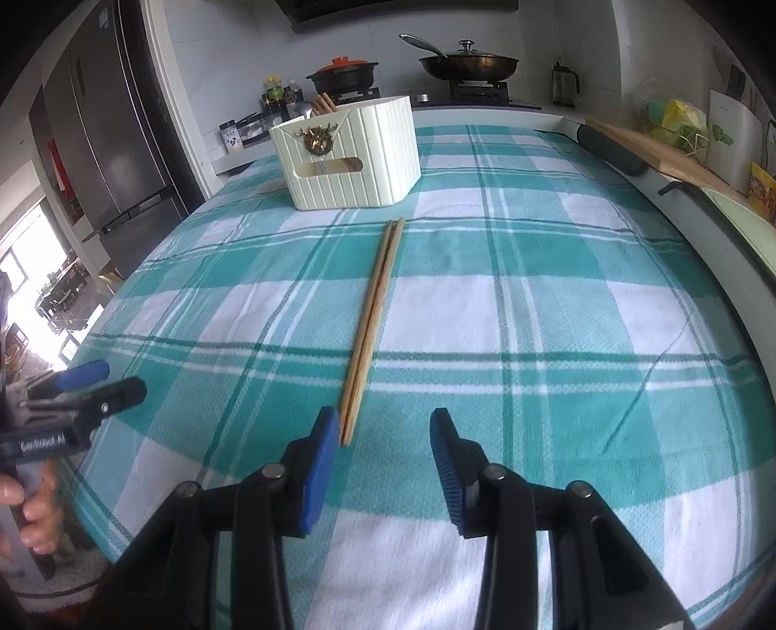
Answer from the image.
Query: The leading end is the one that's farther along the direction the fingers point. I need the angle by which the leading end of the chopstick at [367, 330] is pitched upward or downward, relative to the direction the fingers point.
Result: Up by 35 deg.
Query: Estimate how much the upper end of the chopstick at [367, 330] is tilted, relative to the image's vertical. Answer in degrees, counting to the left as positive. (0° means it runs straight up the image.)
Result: -14
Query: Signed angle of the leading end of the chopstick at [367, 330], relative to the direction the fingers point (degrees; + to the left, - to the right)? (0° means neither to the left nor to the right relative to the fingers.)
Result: -10
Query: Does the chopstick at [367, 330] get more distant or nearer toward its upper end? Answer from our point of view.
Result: More distant.
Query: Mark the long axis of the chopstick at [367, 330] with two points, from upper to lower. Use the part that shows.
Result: [396, 216] and [340, 445]
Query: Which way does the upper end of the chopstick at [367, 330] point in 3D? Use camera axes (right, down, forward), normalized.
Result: (0.14, -0.72, 0.68)
